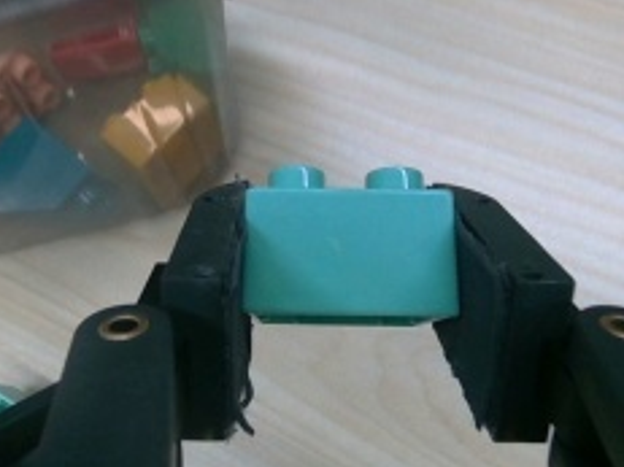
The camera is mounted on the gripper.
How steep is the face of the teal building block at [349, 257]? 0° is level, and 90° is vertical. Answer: 8 degrees.
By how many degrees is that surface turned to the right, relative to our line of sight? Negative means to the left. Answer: 4
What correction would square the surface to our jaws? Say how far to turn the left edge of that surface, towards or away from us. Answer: Turn it towards us by 2 degrees.
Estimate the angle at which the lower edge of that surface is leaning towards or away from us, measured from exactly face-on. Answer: Towards us by 9 degrees.
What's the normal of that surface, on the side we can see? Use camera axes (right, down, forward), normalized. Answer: (0.01, -0.19, -0.98)
